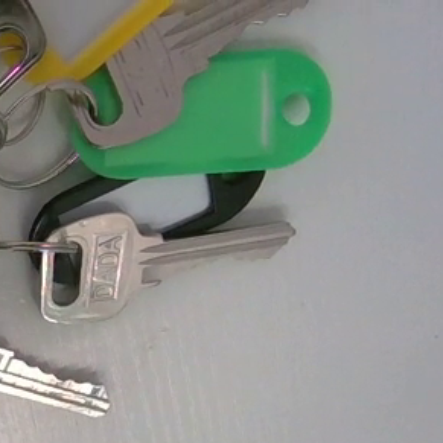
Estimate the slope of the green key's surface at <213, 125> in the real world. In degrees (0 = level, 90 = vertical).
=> 11°
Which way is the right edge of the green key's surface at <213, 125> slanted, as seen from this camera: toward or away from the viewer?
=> away from the viewer
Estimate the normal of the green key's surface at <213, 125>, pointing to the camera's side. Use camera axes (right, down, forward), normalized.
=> (0.36, 0.15, -0.92)
